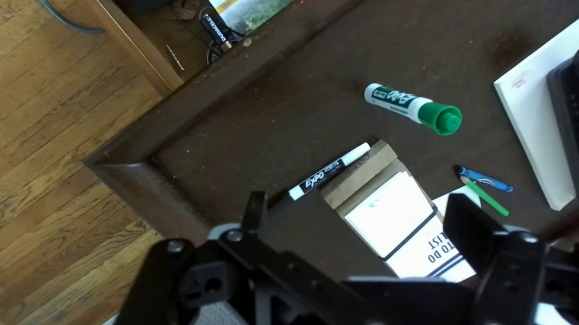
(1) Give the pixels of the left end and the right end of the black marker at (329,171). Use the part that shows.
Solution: (289,197) and (369,145)
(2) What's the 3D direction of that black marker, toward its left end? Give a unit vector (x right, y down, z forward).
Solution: [-0.83, 0.55, 0.07]
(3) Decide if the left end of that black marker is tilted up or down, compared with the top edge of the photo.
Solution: Down.
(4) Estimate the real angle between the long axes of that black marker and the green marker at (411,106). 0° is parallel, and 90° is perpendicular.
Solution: 88 degrees.
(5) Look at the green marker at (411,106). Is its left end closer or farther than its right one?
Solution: Farther.
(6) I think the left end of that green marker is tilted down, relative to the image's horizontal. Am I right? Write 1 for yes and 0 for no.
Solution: 0
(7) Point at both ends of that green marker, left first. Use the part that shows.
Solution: (365,88) and (460,125)
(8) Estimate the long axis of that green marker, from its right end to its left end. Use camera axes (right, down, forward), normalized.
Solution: [-0.19, -0.36, 0.91]
